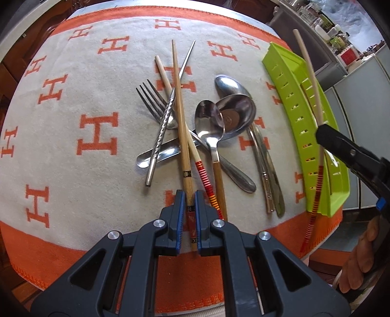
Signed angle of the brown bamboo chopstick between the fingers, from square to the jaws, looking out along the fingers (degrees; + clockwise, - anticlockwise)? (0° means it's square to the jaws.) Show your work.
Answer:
Ends: upper (x=173, y=39); lower (x=195, y=250)
Axis, lower to upper (right, down, forward): x=-0.12, y=-0.97, z=0.20
Fingers: x=-0.04, y=-0.30, z=0.95
Result: -8
